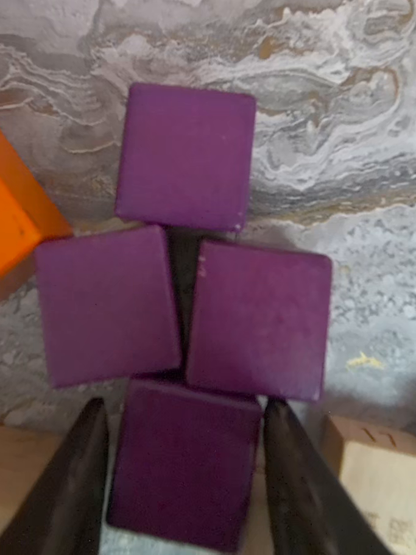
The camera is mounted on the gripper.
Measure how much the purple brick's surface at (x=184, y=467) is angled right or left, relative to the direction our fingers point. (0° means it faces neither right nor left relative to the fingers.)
Left by 2 deg.
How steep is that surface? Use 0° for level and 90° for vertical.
1 deg.
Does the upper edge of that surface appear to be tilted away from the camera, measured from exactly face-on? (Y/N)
N
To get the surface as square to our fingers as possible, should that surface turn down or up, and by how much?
Turn it down by 31 deg.
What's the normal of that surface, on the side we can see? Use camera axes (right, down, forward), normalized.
x=0.01, y=0.14, z=-0.99
